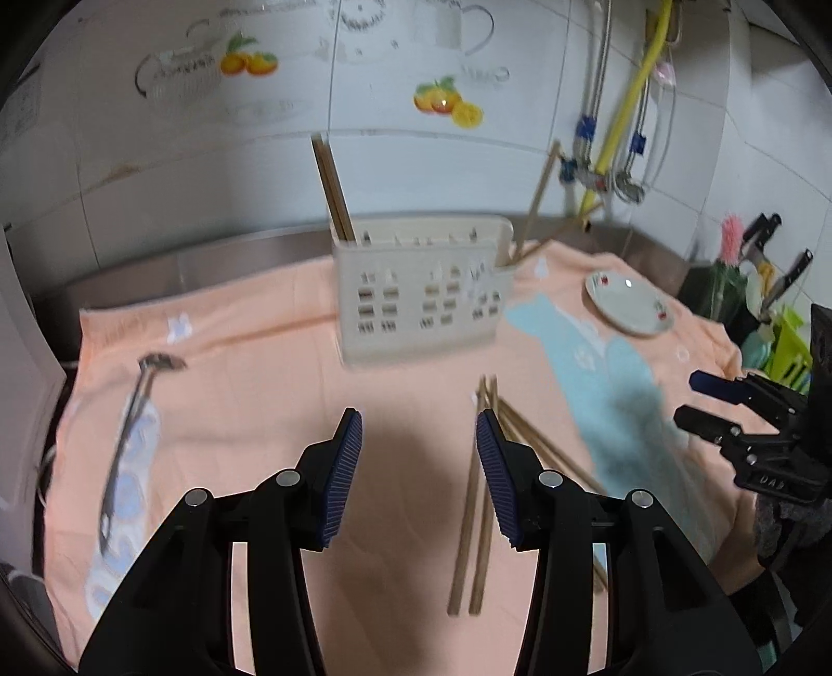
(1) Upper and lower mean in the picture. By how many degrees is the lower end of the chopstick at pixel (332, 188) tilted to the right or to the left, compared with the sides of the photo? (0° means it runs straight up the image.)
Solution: 15° right
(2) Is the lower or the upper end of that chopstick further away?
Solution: Lower
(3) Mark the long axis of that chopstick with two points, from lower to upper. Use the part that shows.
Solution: (348, 243) and (318, 133)
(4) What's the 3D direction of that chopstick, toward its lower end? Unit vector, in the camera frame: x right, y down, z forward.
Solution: x=0.03, y=0.42, z=0.91
